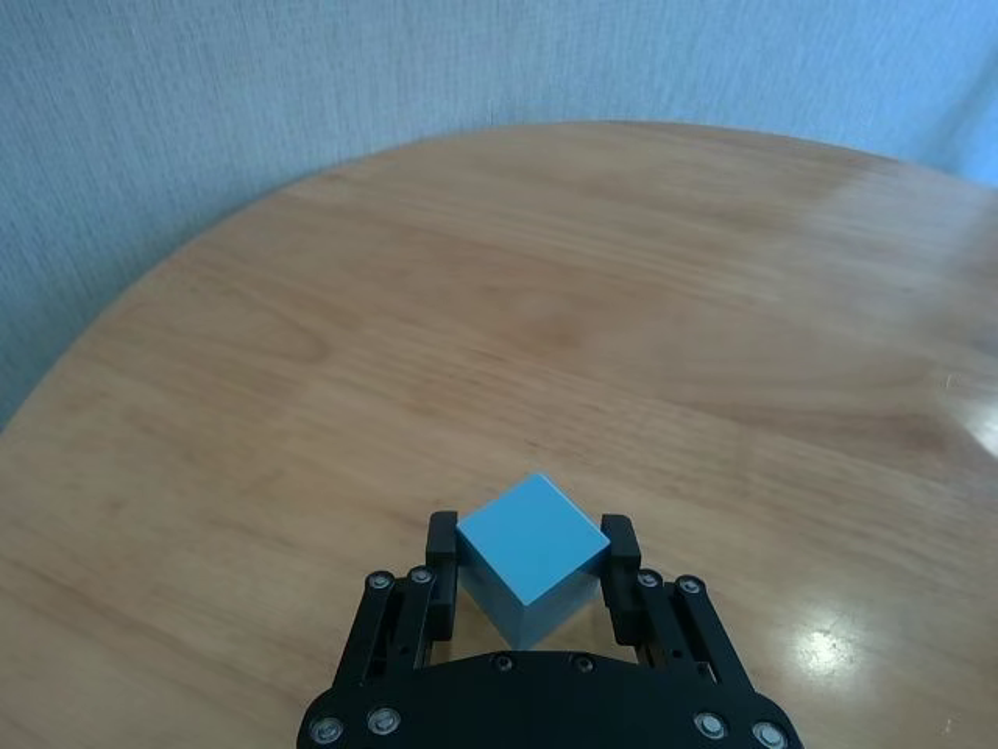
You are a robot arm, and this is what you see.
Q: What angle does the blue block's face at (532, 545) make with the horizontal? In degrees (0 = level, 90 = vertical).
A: 3°
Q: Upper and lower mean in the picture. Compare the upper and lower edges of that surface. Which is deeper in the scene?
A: the upper edge
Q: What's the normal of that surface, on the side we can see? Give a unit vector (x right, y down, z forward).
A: (0.02, -0.75, -0.66)
